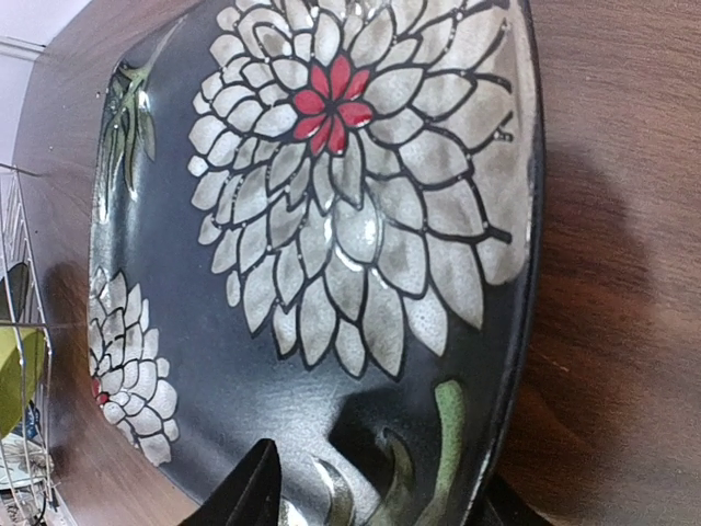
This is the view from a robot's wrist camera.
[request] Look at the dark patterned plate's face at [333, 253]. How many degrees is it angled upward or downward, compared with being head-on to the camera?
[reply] 1 deg down
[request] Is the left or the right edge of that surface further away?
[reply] Left
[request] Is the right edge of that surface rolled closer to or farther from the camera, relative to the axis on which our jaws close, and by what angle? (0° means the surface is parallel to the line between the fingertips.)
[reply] 29 deg closer
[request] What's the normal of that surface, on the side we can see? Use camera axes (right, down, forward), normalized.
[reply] [-0.51, 0.03, -0.86]
